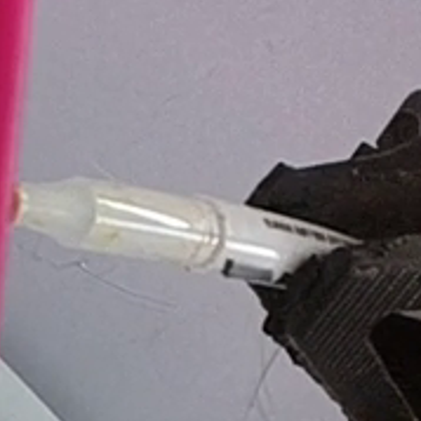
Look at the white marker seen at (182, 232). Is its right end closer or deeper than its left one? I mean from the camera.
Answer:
deeper
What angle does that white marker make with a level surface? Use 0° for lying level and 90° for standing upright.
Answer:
25°
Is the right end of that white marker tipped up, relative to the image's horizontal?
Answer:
no
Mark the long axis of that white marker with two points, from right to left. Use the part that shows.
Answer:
(348, 263) and (14, 209)
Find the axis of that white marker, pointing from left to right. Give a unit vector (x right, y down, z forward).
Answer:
(0.70, 0.12, 0.70)
